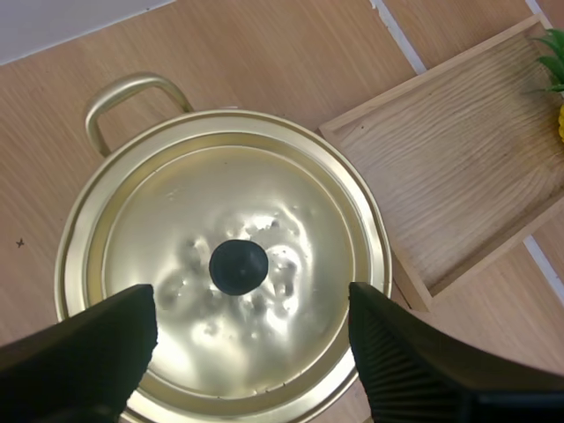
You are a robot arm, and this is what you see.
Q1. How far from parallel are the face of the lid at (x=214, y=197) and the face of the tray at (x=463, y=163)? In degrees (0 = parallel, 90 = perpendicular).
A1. 1°

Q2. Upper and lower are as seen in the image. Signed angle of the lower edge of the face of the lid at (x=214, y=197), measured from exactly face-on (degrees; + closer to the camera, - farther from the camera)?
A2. 11

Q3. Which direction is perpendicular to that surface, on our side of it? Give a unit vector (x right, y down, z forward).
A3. (0.17, -0.15, -0.97)

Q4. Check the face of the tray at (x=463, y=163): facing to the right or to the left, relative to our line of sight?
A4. to the right

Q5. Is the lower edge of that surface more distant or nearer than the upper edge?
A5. nearer

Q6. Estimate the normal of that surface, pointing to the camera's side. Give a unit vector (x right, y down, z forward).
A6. (0.19, -0.15, -0.97)

